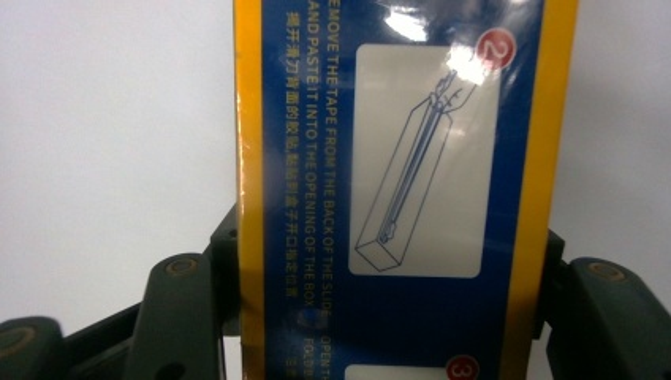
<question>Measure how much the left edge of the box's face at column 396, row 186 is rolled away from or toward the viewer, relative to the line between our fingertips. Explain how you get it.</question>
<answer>Normal (right, down, forward): [-0.04, 0.17, -0.98]
Line between the fingertips: [1.00, 0.01, 0.01]
Result: 3 degrees away from the viewer</answer>
